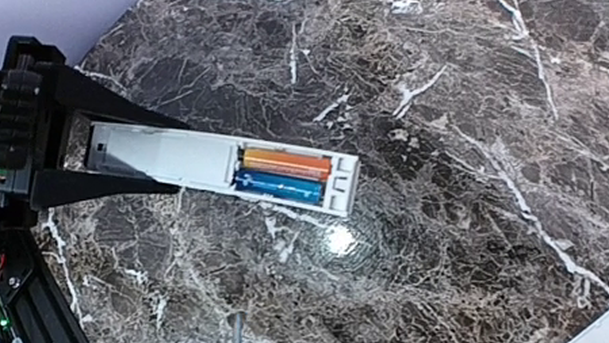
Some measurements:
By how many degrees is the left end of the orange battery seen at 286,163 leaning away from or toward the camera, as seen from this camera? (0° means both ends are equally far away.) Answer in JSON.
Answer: {"direction": "away", "degrees": 13}
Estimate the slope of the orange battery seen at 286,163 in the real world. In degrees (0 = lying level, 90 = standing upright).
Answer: 14°
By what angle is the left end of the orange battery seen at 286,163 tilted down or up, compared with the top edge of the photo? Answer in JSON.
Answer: {"direction": "up", "degrees": 9}
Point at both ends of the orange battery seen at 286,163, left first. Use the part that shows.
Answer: 242,157 and 330,171
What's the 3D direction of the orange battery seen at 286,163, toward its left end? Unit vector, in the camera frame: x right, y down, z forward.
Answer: (-0.97, -0.16, 0.19)
